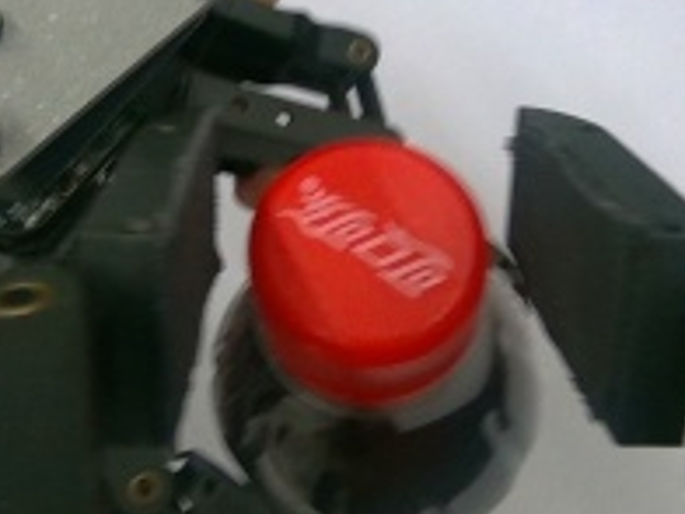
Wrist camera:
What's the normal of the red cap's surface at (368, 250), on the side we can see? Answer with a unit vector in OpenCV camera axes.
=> x=0.00, y=-0.42, z=-0.91
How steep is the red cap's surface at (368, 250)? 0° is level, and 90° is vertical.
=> 7 degrees
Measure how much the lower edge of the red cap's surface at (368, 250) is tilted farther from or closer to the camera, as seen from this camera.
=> closer by 25 degrees
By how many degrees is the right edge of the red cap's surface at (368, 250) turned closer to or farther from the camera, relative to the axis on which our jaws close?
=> closer by 3 degrees
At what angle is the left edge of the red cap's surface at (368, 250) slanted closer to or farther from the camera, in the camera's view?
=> closer by 2 degrees
